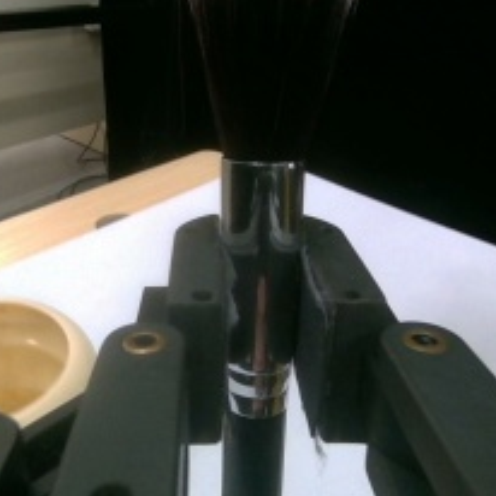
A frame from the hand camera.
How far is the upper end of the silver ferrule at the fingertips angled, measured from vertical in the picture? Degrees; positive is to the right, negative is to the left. 2
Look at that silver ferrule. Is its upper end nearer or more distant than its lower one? Nearer
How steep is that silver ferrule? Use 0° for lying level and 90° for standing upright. 76°
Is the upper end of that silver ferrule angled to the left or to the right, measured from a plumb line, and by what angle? Left by 8°
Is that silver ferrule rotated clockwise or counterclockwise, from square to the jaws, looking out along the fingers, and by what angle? 0°
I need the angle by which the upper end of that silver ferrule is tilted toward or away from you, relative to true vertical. Away by 12°
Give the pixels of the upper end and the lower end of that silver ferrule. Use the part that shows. column 267, row 160 and column 258, row 417
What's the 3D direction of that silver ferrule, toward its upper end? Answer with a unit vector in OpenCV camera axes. (0.03, -0.95, -0.32)
